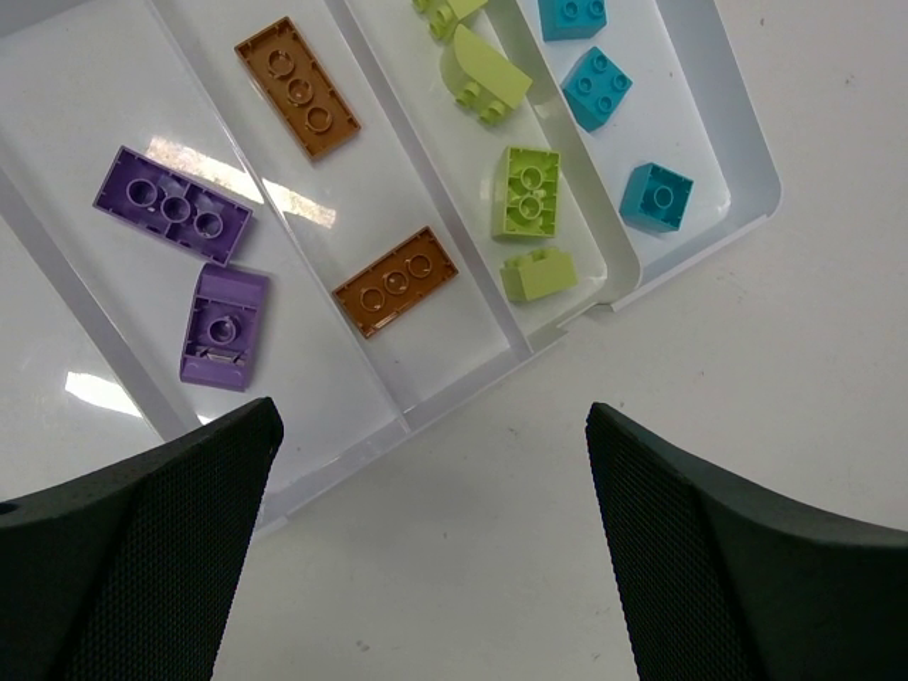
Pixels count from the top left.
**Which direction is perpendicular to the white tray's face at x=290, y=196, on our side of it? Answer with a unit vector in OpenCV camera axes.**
x=0.25, y=0.10, z=-0.96

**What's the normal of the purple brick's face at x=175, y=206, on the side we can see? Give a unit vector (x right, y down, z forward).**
x=0.28, y=0.12, z=-0.95

